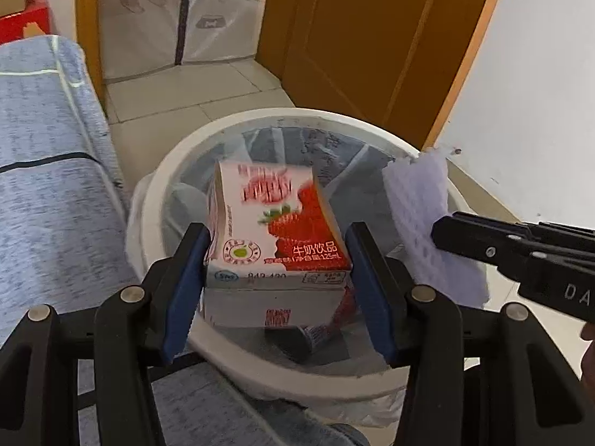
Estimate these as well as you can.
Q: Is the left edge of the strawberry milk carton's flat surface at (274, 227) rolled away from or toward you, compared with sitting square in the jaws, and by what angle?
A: 5° toward
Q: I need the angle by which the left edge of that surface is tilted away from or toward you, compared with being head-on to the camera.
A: 7° toward
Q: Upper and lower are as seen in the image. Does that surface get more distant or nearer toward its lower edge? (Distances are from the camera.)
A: nearer
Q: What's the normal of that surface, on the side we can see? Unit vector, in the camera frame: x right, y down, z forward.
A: (0.14, -0.70, -0.70)
